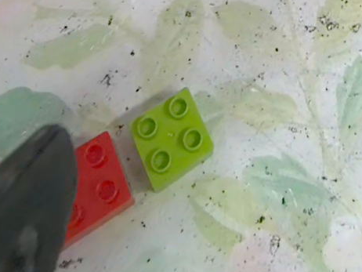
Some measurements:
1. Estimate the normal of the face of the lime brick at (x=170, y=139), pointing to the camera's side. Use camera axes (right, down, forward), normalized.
[-0.08, -0.14, -0.99]
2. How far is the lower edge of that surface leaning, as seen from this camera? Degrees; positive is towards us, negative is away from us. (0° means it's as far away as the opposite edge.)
8
